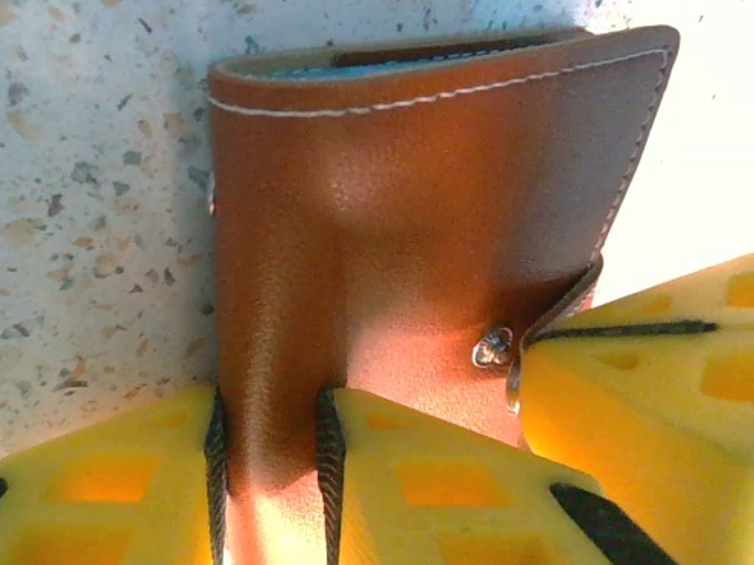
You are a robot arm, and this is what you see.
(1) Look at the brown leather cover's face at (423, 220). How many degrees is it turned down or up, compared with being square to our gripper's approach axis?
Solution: down by 3 degrees
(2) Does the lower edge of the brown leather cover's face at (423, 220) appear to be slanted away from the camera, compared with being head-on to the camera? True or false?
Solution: true
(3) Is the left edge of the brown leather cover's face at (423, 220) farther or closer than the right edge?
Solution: closer
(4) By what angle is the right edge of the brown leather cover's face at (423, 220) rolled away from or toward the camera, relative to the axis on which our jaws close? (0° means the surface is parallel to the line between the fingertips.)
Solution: away by 29 degrees
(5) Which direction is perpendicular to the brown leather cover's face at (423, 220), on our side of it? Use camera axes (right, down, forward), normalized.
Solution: x=0.59, y=0.53, z=-0.60
